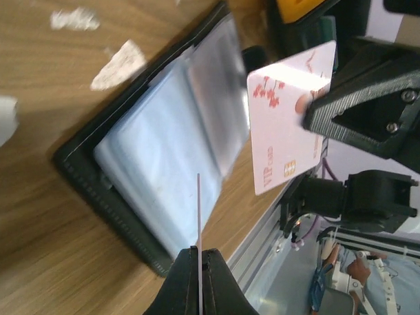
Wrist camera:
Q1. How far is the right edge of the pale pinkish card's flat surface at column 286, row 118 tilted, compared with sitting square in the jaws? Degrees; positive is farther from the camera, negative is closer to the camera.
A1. 26

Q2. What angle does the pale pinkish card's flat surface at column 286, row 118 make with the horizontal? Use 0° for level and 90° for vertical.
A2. 35°

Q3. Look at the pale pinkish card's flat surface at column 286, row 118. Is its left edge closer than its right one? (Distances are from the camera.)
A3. Yes

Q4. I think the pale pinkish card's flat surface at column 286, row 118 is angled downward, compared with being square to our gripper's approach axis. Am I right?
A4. Yes

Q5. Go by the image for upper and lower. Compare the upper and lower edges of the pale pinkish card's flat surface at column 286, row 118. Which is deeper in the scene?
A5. Lower

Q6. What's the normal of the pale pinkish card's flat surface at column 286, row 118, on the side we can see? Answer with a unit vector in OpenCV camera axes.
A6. (0.47, 0.51, -0.72)

